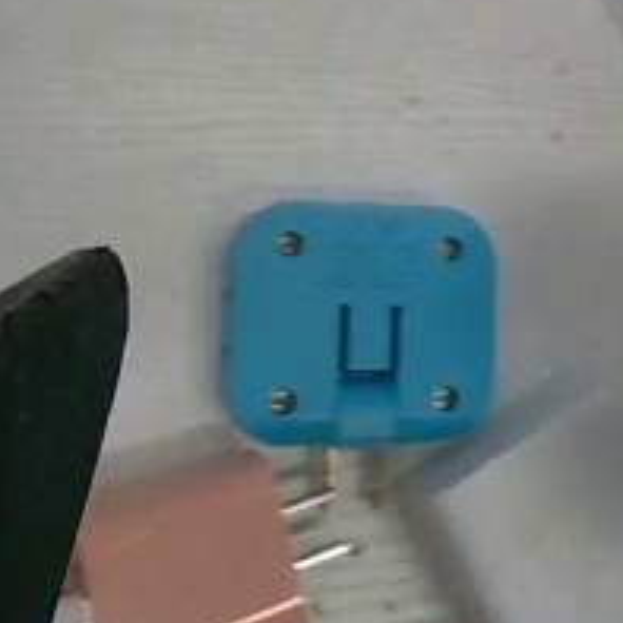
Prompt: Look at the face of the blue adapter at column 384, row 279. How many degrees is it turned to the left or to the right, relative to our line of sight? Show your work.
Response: Normal (right, down, forward): (0.24, 0.02, -0.97)
Result: 17 degrees to the right

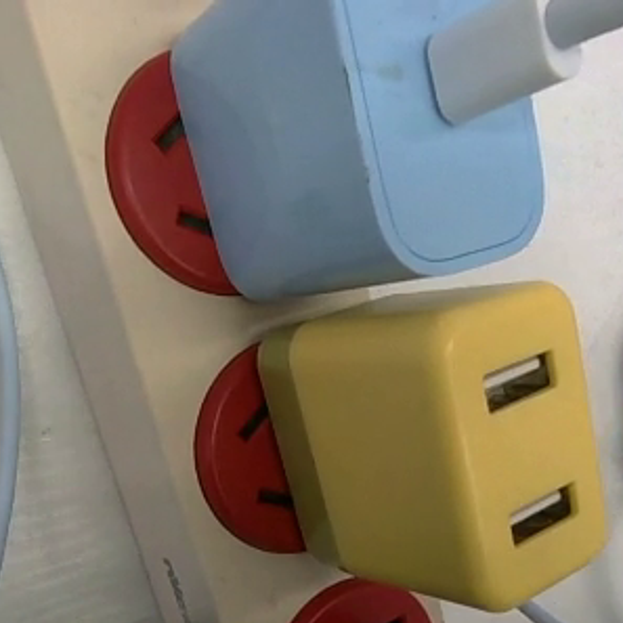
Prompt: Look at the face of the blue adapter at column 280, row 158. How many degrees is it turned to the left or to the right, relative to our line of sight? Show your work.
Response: Normal (right, down, forward): (-0.74, 0.22, -0.64)
Result: 50 degrees to the left

